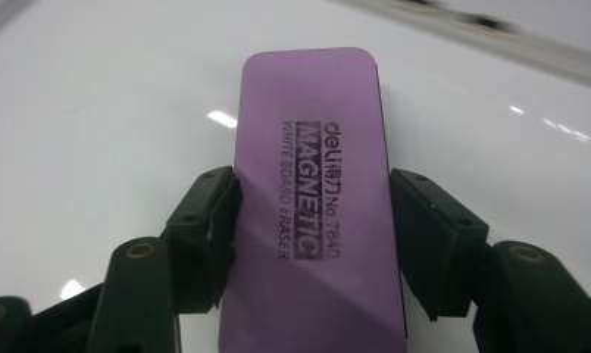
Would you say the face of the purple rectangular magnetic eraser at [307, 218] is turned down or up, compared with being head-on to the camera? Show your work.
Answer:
Normal (right, down, forward): x=-0.05, y=-0.34, z=-0.94
Result: Up
